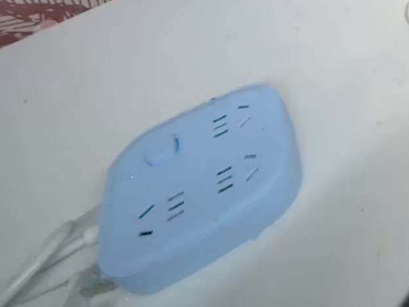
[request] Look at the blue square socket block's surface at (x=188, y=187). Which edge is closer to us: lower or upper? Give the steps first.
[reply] Normal (right, down, forward): x=-0.42, y=-0.55, z=-0.72
Result: the lower edge
